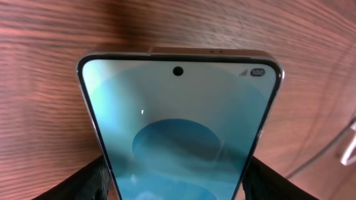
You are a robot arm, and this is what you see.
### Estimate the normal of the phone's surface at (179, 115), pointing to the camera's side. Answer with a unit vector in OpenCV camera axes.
x=0.02, y=0.54, z=-0.84

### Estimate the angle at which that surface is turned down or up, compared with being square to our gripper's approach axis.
Down by 7°

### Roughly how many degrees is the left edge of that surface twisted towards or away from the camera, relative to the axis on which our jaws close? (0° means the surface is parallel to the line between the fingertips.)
Towards the camera by 2°

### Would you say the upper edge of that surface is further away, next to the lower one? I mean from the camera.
Nope

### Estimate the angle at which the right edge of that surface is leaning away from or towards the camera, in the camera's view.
Away from the camera by 2°

